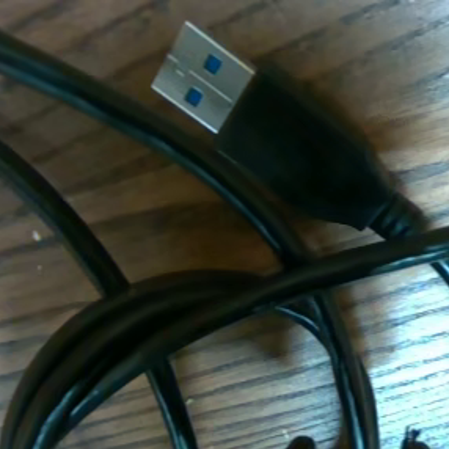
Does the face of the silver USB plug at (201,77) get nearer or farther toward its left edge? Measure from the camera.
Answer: Farther.
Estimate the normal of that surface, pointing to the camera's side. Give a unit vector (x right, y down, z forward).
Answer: [-0.19, 0.31, -0.93]
